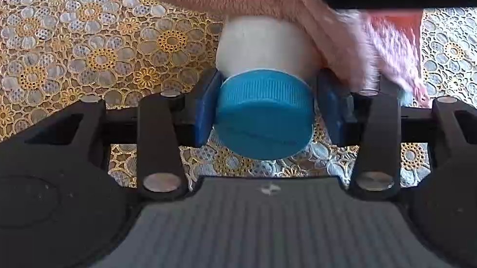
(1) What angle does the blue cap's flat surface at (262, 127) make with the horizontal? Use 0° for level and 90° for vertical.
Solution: 78 degrees
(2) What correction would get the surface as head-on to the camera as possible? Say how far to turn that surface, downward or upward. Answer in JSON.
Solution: {"turn": "up", "degrees": 51}
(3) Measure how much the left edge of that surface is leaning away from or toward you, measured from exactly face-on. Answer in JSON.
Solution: {"direction": "away", "degrees": 5}
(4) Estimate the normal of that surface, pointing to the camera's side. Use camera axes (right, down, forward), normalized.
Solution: (-0.11, 0.79, -0.61)
